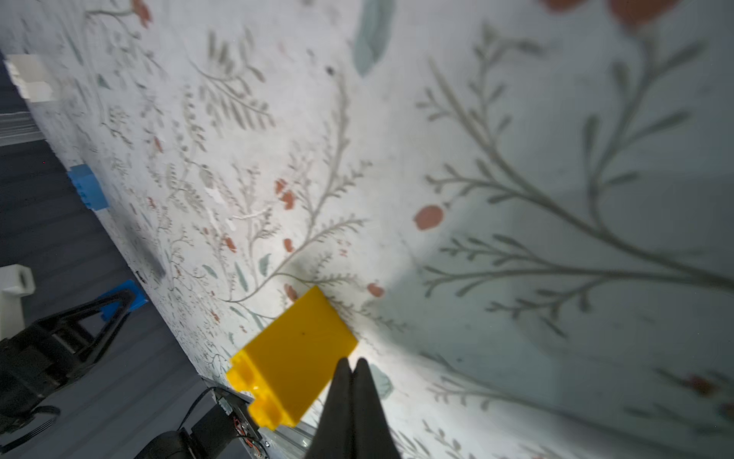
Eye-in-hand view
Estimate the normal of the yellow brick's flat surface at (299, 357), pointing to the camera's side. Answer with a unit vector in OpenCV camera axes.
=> (0.53, -0.48, -0.70)
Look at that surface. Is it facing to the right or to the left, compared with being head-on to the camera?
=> right
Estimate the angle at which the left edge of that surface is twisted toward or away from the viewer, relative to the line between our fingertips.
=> toward by 30 degrees
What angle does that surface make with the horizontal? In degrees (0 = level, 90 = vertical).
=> 89 degrees
